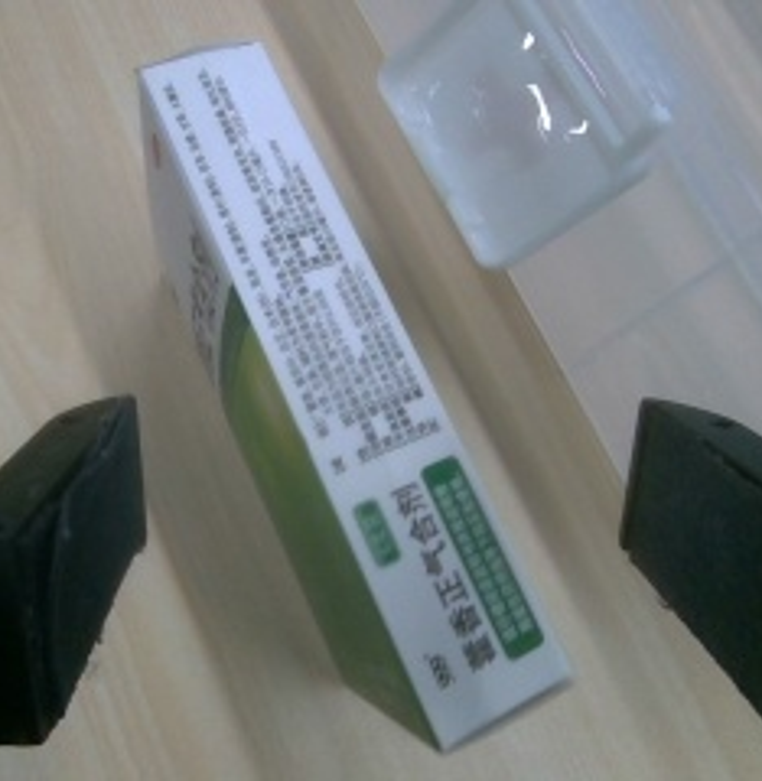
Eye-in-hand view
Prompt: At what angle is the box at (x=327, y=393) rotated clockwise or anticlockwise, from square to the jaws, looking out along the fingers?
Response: anticlockwise by 24°

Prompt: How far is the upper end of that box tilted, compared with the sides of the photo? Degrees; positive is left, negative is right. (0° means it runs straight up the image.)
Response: 22

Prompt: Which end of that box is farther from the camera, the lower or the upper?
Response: the upper end

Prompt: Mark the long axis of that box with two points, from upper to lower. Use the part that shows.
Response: (x=189, y=50) and (x=467, y=739)

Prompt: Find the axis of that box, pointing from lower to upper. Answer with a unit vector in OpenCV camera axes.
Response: x=-0.38, y=-0.92, z=0.09

